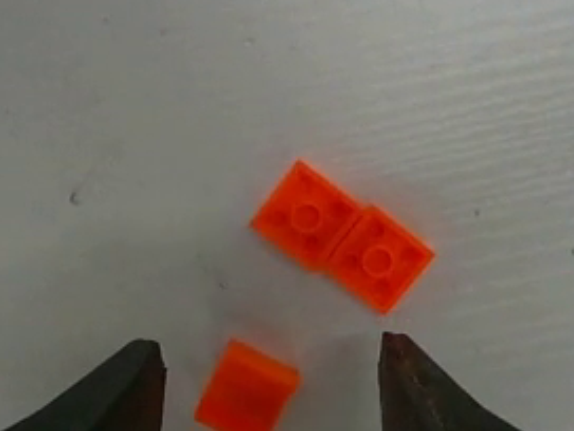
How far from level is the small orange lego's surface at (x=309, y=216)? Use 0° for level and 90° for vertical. 7°.
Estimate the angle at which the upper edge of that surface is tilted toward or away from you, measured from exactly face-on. Toward me by 3°.
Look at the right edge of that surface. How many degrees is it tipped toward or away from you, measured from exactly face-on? Toward me by 3°.
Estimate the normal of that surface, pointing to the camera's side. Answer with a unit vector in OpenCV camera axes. [-0.09, 0.05, -0.99]
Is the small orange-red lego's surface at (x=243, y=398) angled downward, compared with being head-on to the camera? Yes.
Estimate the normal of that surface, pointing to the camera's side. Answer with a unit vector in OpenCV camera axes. [-0.06, 0.13, -0.99]
